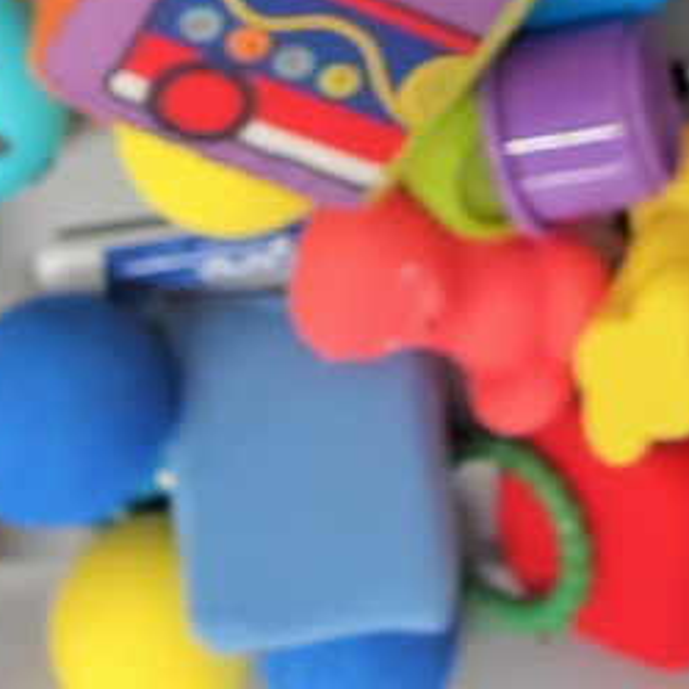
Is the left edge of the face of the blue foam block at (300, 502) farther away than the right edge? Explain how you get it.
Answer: Normal (right, down, forward): [-0.13, -0.15, -0.98]
Result: Yep.
